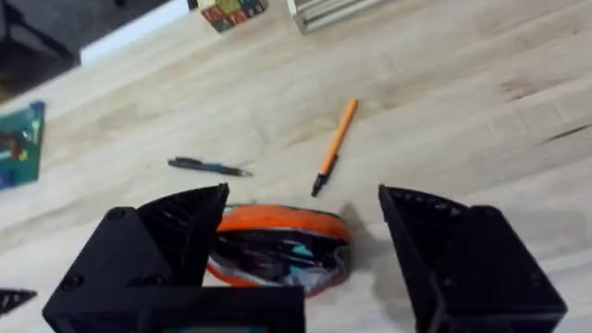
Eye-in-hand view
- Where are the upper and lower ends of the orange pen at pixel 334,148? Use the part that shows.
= 354,99 and 314,197
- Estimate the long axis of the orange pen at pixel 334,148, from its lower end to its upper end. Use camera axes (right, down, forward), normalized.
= [0.38, -0.91, 0.12]
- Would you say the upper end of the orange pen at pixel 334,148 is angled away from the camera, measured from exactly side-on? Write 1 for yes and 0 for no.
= 1
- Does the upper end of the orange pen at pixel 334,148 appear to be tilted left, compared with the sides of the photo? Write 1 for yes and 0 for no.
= 0
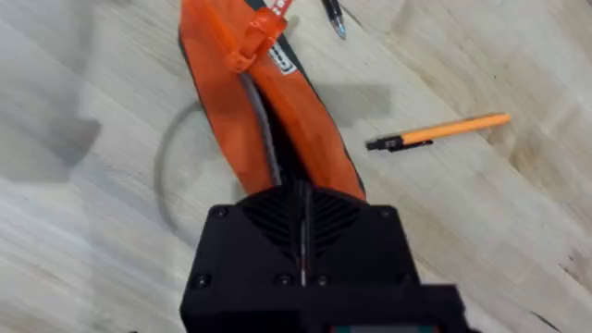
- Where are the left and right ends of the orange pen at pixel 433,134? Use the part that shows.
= 367,149 and 510,115
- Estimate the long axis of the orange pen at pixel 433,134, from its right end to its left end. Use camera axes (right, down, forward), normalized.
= [-0.97, 0.23, -0.12]
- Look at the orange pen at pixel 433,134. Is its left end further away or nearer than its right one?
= Nearer.
